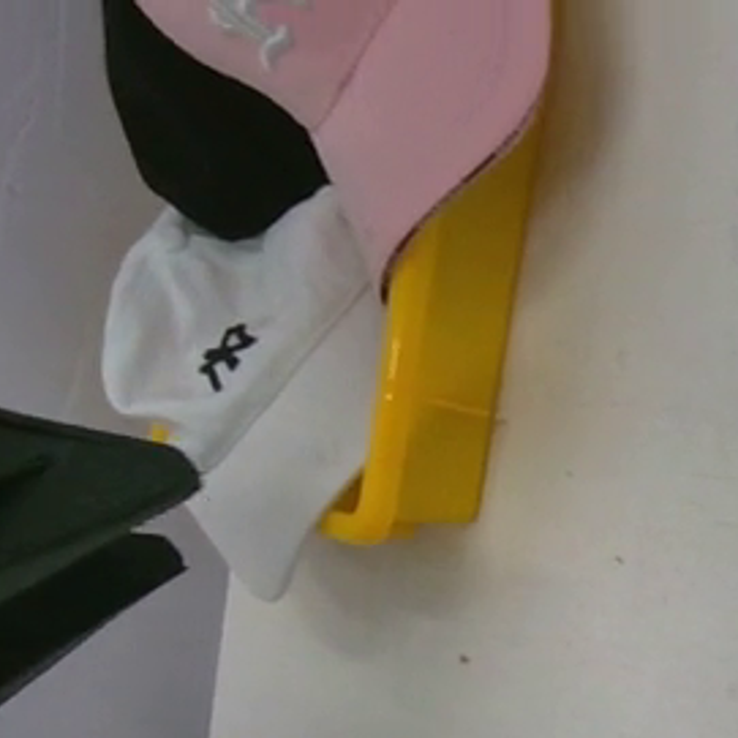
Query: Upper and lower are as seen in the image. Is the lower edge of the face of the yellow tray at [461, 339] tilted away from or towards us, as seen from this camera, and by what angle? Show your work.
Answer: Normal (right, down, forward): [0.61, 0.04, -0.79]
Result: 2 deg away.
